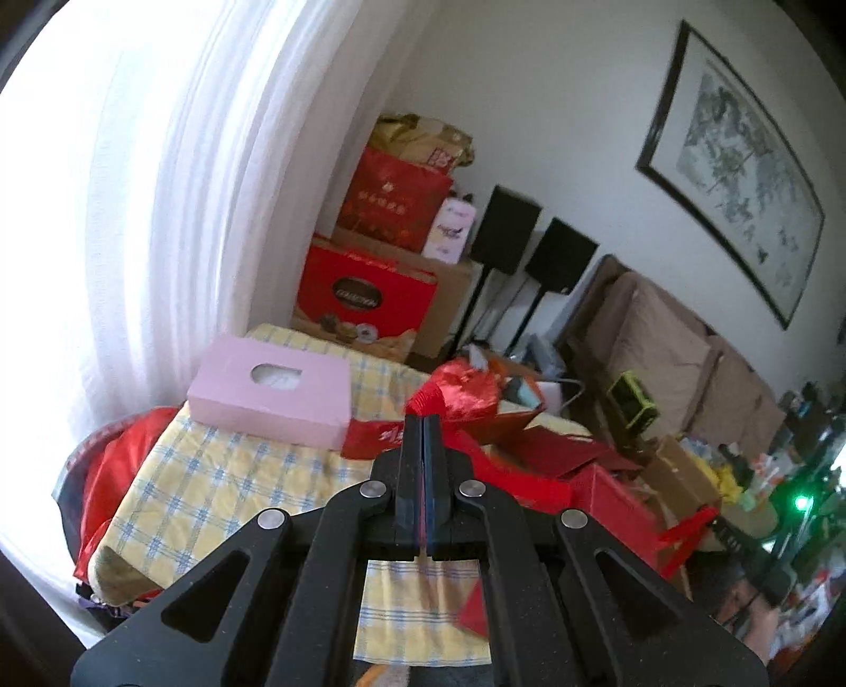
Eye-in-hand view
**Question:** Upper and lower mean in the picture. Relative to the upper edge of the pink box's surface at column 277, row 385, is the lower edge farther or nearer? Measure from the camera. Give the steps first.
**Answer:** Normal (right, down, forward): [0.33, -0.81, -0.48]
Result: nearer

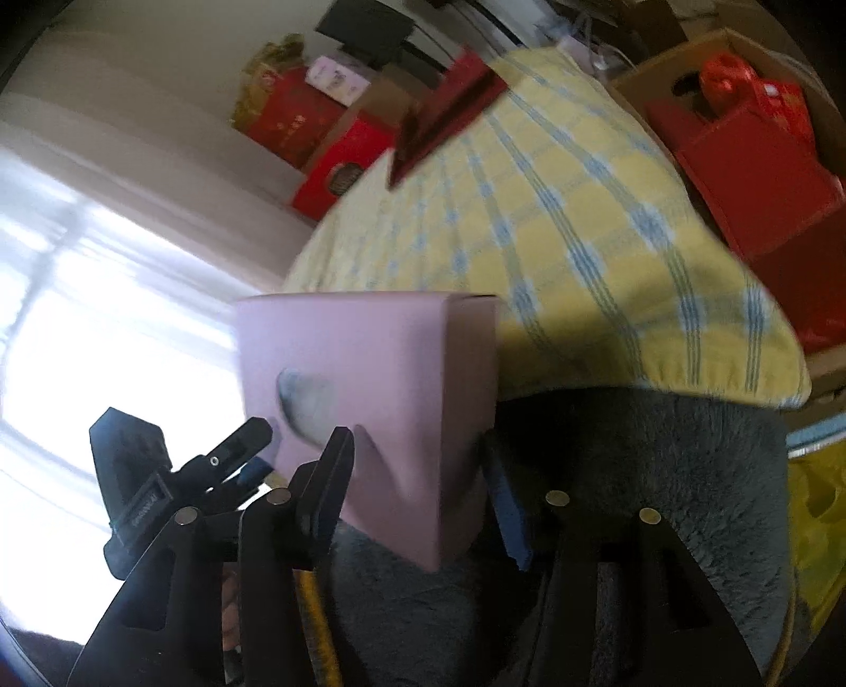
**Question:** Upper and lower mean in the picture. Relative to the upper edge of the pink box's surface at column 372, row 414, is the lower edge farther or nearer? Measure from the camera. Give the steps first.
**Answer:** Normal (right, down, forward): [-0.61, 0.08, -0.79]
Result: farther

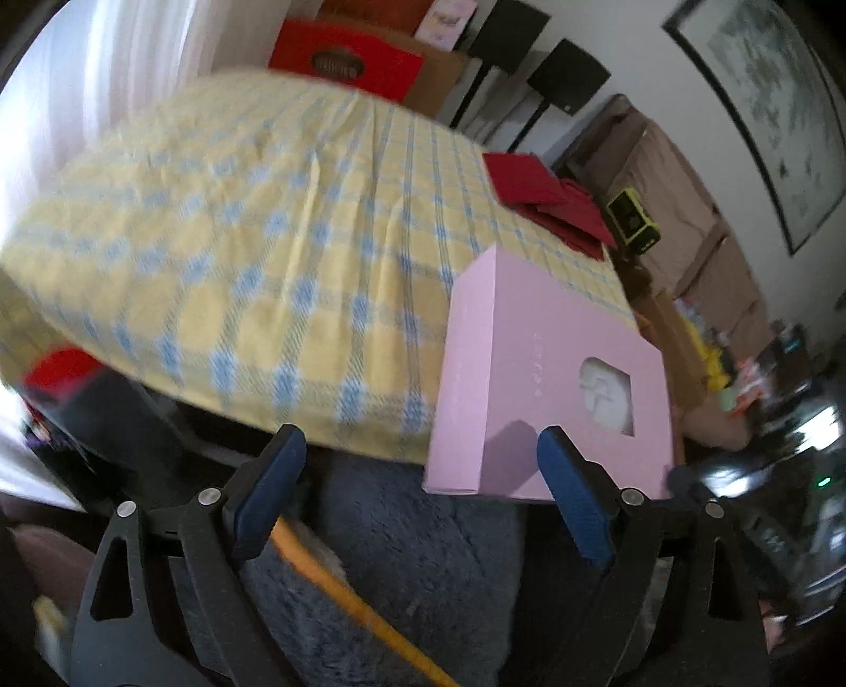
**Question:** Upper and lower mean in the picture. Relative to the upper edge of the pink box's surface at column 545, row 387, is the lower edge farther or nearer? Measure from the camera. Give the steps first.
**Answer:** Normal (right, down, forward): [0.43, -0.35, -0.83]
Result: nearer

